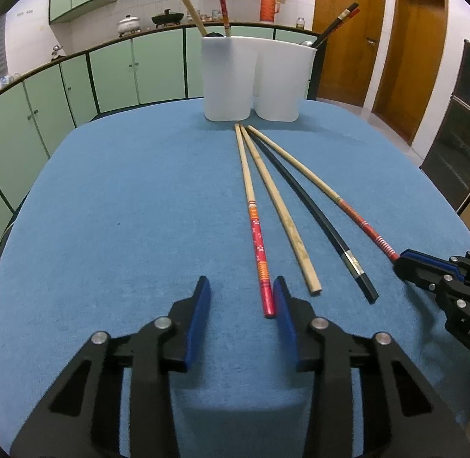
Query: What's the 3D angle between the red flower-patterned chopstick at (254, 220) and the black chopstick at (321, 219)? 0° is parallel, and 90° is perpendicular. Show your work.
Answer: Ends: upper (236, 123); lower (270, 318)
Axis, lower to upper (right, down, forward): x=-0.08, y=-0.78, z=0.62
Other ends: upper (258, 142); lower (375, 301)
Other axis, lower to upper: x=-0.33, y=-0.73, z=0.60
Result: 15°
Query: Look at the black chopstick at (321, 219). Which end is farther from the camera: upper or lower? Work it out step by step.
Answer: Ends: upper (258, 142); lower (375, 301)
Axis, lower to upper (right, down, forward): x=-0.33, y=-0.73, z=0.60
Result: The upper end
